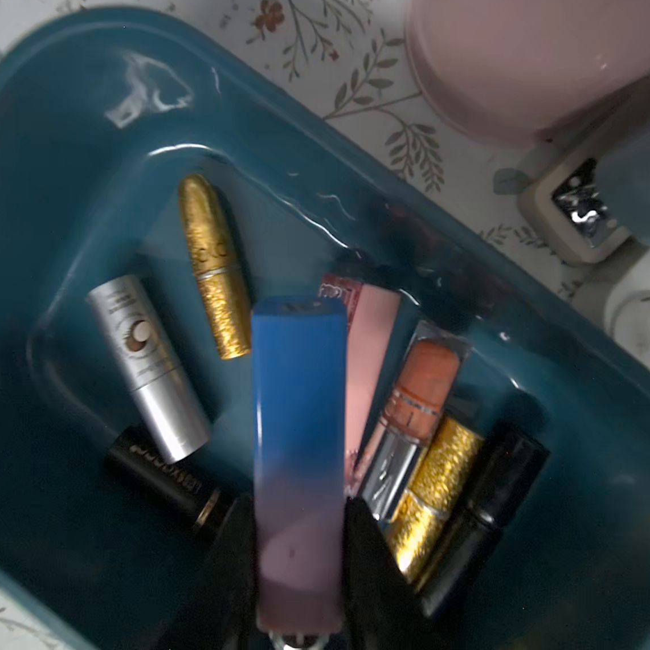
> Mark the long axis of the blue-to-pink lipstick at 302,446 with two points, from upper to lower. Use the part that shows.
301,298 and 302,637
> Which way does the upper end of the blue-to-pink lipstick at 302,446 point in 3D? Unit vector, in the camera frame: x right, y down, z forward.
[0.00, -0.99, -0.13]
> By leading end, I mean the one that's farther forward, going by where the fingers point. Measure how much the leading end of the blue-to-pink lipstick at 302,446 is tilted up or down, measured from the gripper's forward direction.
68 degrees up
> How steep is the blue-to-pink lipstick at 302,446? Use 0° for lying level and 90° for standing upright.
1 degree
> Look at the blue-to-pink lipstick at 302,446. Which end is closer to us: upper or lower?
Upper
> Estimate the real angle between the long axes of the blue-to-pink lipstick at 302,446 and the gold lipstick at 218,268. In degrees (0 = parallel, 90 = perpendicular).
15 degrees
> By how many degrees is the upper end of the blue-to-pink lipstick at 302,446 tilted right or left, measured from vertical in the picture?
0 degrees
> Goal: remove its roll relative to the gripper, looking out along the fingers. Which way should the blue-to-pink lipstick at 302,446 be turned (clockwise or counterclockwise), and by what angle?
Turn it 1 degree clockwise
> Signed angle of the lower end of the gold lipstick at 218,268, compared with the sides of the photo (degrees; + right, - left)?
15
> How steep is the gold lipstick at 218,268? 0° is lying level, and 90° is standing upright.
1 degree
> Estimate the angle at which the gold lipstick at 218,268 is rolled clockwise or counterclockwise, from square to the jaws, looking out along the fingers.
17 degrees counterclockwise
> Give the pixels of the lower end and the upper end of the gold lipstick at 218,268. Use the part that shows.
242,356 and 193,174
